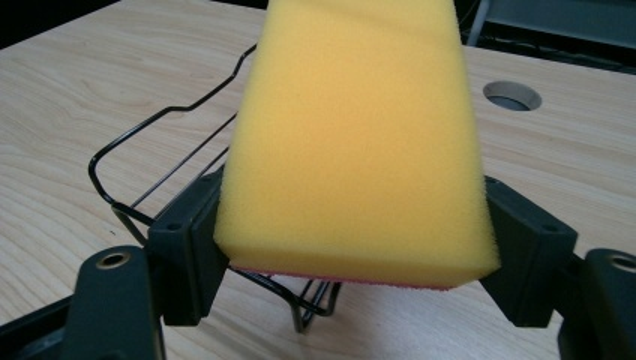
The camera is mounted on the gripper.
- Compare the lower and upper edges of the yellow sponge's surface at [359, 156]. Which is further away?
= Upper
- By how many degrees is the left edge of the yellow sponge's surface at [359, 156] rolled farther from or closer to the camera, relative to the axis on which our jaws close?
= Closer by 1 degree
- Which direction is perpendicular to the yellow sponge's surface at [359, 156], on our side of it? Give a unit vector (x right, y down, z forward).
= x=0.02, y=-0.41, z=-0.91
